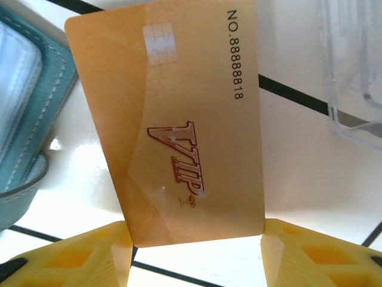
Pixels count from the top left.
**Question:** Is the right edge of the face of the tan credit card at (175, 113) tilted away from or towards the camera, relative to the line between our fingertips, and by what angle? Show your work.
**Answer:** Normal (right, down, forward): [0.01, 0.36, -0.93]
Line between the fingertips: [1.00, -0.02, -0.01]
Result: 1° away from the camera

